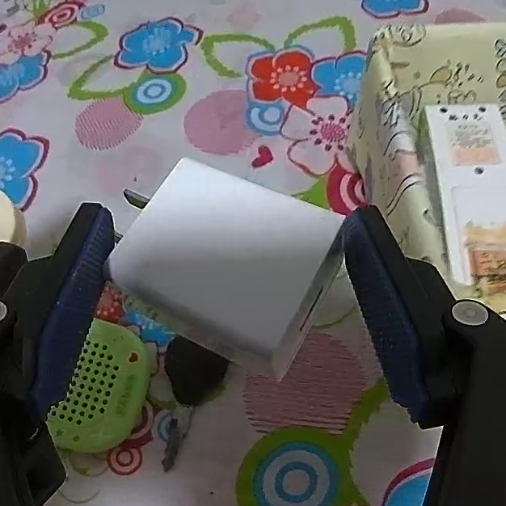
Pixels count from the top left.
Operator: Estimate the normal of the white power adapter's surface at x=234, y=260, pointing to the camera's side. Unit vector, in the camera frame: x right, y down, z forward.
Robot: (-0.10, -0.37, -0.92)
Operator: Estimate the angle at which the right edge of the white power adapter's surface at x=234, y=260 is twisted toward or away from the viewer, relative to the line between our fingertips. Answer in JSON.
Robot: {"direction": "toward", "degrees": 8}
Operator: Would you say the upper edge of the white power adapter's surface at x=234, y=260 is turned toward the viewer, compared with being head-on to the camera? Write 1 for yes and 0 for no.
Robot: 0
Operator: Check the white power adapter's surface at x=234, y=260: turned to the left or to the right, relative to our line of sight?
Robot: left
